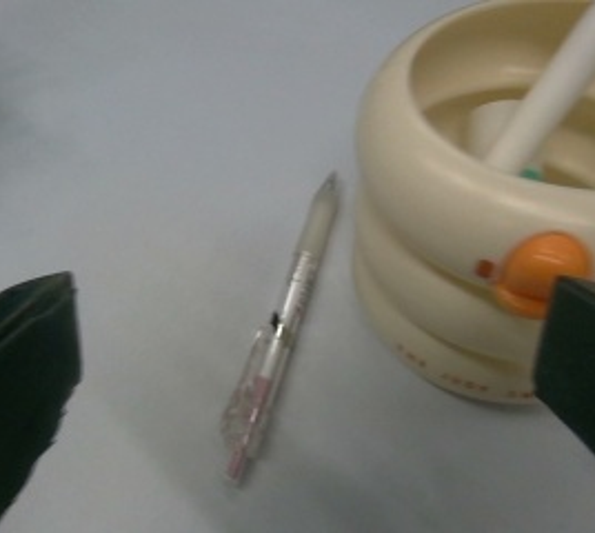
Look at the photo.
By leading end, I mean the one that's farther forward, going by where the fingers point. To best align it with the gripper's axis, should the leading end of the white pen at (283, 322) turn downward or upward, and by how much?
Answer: Turn it down by 40 degrees.
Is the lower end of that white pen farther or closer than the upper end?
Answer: Closer.
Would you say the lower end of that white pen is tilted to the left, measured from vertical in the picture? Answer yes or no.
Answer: Yes.
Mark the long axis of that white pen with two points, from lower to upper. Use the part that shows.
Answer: (224, 477) and (338, 175)
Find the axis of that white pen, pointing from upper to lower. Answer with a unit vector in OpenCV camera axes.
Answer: [-0.30, 0.79, -0.53]
